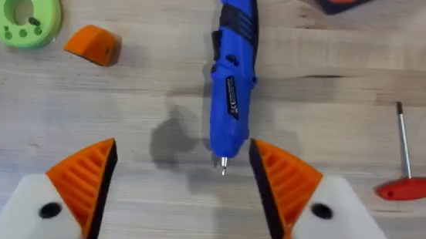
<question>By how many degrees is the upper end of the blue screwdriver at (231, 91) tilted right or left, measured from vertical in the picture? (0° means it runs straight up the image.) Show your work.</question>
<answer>Ends: upper (240, 0); lower (224, 174)
Result: 5° right</answer>
